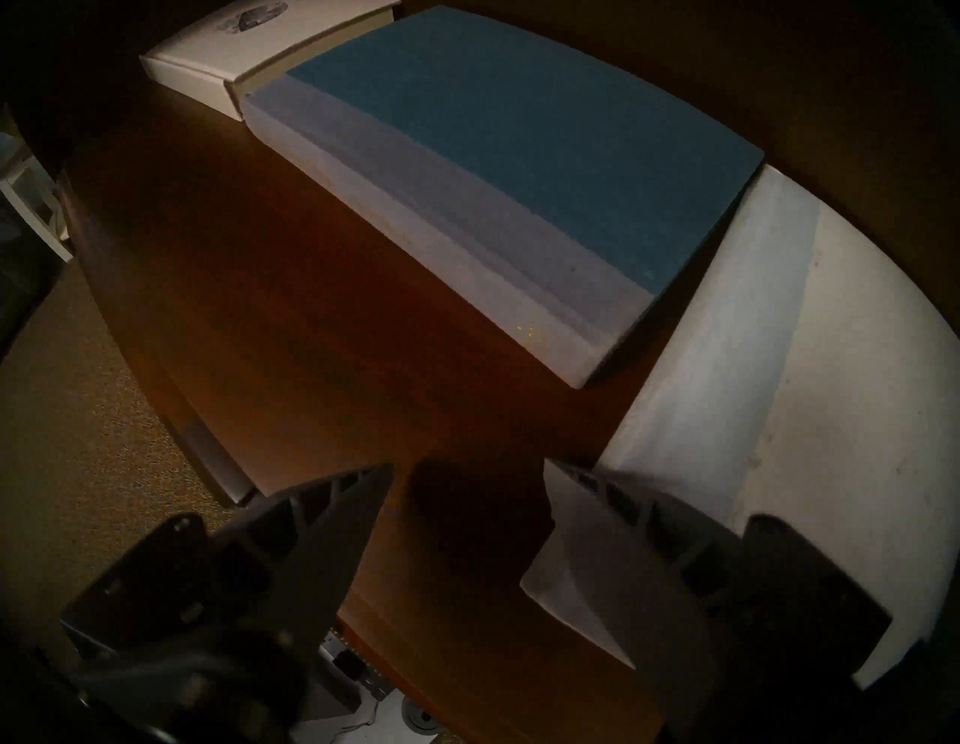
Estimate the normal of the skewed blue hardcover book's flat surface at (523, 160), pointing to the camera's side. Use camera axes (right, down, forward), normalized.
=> x=0.00, y=-0.37, z=-0.93
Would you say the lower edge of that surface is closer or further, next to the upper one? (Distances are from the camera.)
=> Closer.
